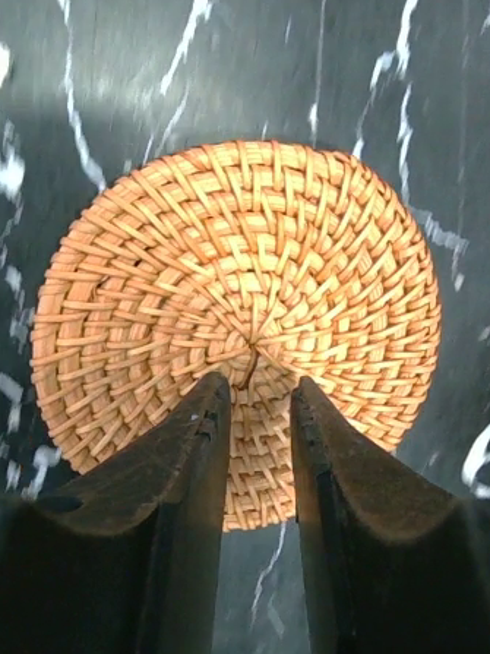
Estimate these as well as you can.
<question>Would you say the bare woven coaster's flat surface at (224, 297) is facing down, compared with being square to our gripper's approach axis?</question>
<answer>no</answer>
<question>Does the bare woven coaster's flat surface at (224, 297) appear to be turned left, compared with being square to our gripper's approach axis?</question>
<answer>no</answer>
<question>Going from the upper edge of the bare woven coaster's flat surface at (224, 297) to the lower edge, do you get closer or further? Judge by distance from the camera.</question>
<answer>further</answer>
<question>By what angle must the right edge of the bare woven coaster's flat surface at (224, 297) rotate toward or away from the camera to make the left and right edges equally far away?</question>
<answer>turn it toward the camera by 10°</answer>
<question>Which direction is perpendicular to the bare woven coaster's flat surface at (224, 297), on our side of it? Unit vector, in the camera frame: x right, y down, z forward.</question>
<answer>[0.20, 0.24, -0.95]</answer>
